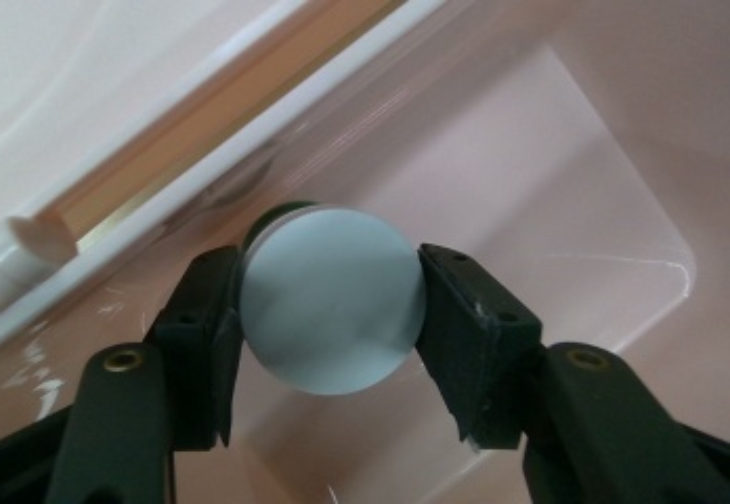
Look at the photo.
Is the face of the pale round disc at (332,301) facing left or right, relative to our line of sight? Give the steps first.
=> Normal (right, down, forward): [0.27, 0.12, -0.95]
Result: right
